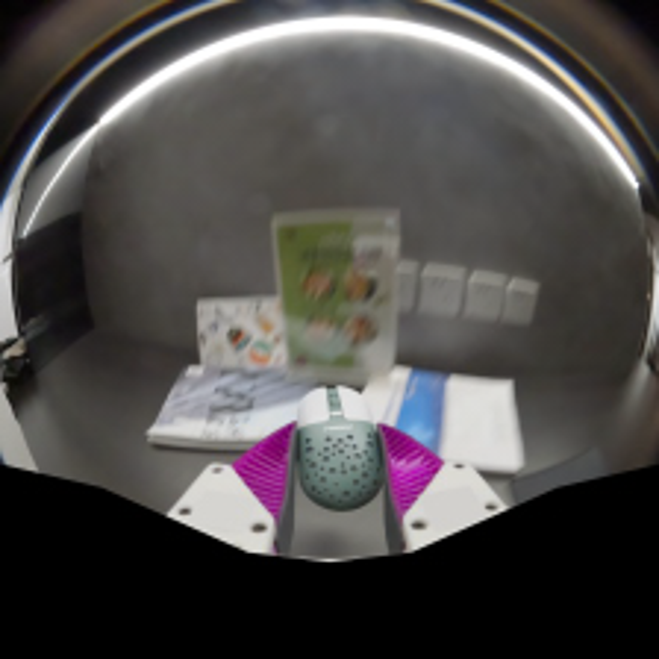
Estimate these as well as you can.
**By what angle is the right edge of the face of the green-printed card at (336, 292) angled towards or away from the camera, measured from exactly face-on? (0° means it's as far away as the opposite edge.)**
8° towards

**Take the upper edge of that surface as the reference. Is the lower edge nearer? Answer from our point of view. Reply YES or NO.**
NO

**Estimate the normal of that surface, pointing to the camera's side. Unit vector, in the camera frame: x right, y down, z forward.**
[-0.16, 0.38, -0.91]

